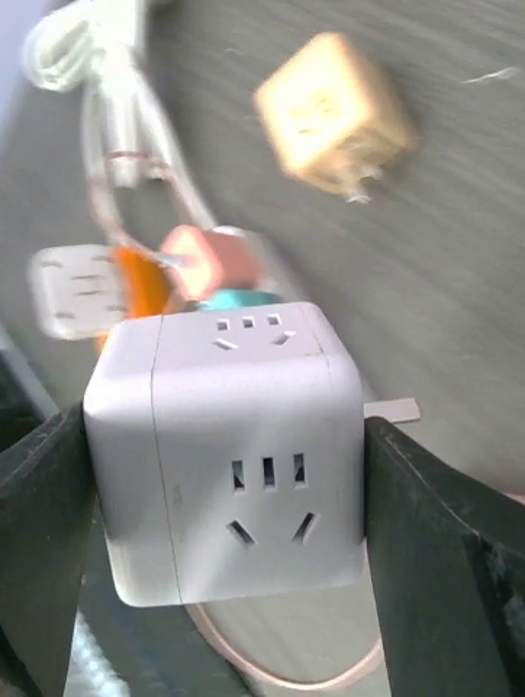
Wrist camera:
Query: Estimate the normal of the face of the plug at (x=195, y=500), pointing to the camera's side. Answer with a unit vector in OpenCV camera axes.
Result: [0.04, 0.28, -0.96]
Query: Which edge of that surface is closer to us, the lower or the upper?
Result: Upper
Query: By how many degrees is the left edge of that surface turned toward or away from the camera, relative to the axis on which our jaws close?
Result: Toward by 1°
